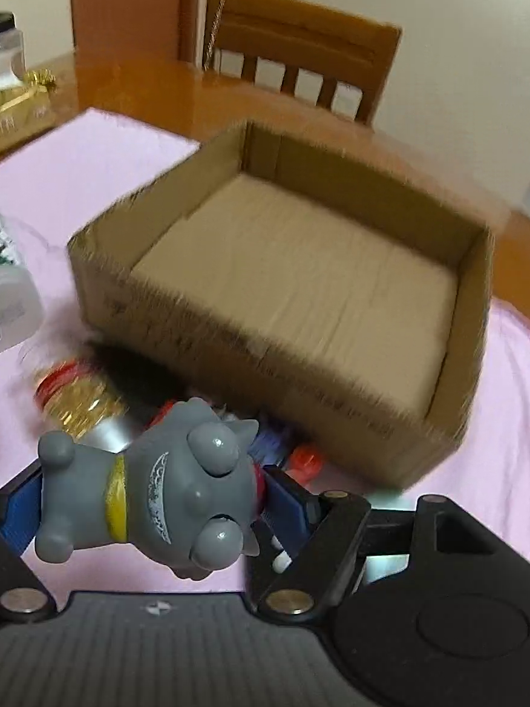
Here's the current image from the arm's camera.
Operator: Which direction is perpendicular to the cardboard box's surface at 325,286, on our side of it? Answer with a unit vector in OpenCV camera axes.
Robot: (0.21, -0.59, -0.78)
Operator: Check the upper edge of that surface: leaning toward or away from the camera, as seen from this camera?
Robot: Away
